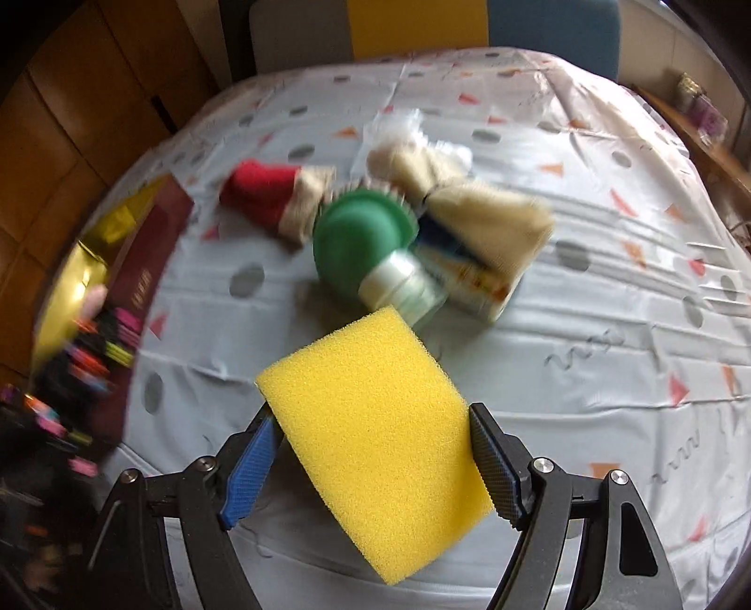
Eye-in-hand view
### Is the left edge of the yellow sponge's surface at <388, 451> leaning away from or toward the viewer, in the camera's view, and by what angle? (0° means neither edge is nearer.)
10° toward the viewer

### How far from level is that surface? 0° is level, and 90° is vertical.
15°

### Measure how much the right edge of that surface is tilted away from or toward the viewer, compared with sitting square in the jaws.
7° away from the viewer

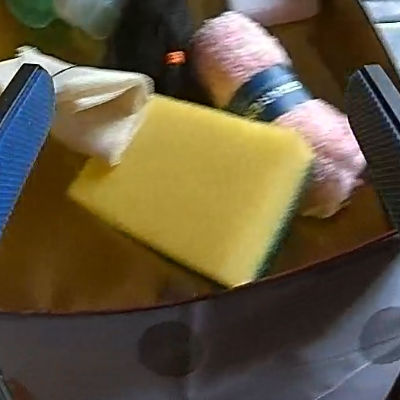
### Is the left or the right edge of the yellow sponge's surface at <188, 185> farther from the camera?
The left edge

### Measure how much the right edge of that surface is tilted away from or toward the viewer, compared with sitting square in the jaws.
27° toward the viewer

